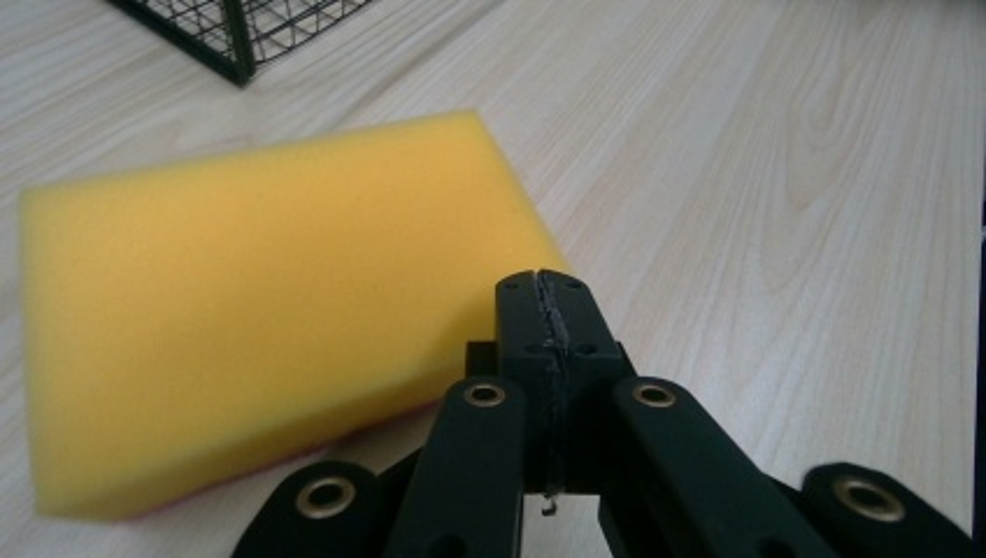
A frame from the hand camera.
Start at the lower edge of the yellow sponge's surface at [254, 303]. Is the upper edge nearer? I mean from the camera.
no
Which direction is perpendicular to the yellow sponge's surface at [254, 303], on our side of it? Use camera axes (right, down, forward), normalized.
(0.17, -0.47, -0.87)
